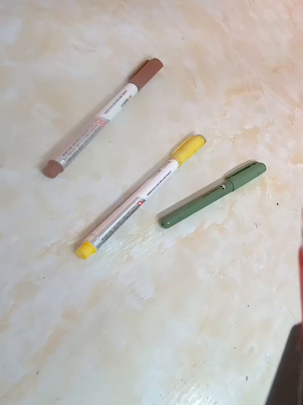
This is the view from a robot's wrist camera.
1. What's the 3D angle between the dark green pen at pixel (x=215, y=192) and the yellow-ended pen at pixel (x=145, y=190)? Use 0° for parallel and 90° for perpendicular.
17°
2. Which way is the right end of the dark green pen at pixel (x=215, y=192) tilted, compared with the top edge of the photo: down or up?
Up
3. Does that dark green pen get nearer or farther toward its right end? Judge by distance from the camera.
Farther
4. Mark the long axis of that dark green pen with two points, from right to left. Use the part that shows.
(x=264, y=163) and (x=160, y=225)
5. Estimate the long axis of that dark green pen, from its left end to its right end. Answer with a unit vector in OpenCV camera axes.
x=0.77, y=-0.39, z=0.51
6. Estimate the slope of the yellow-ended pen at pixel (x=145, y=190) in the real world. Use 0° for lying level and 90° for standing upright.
1°
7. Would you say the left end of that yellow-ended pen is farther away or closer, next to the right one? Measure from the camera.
Closer
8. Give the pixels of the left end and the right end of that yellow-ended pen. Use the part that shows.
(x=78, y=256) and (x=201, y=135)
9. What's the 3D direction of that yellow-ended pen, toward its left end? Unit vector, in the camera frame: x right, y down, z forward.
x=-0.59, y=0.63, z=-0.51
